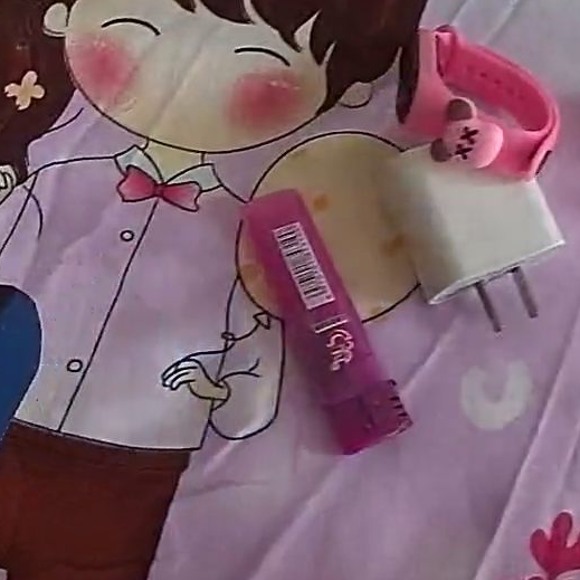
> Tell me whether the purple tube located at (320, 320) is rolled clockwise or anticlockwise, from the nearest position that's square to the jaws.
anticlockwise
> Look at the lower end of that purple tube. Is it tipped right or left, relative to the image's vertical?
right
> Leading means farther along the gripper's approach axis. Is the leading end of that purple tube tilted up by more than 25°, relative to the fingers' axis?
yes
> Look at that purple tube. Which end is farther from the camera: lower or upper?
the upper end
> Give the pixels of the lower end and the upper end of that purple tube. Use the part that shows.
(377, 444) and (265, 195)
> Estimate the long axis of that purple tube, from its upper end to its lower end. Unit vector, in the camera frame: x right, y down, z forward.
(0.37, 0.88, -0.28)
